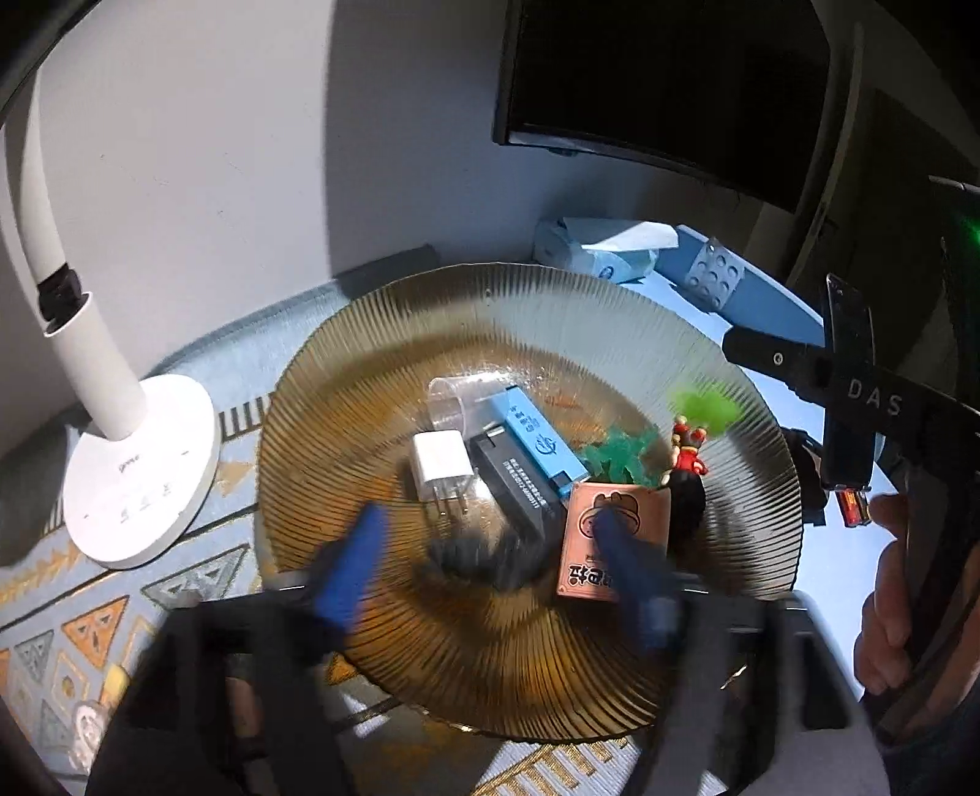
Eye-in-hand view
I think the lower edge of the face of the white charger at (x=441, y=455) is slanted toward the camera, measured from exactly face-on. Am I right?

Yes.

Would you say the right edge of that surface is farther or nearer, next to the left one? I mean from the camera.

Farther.

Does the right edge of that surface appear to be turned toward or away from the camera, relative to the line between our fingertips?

Away.

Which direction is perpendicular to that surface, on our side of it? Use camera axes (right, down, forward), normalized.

x=0.23, y=-0.63, z=-0.74

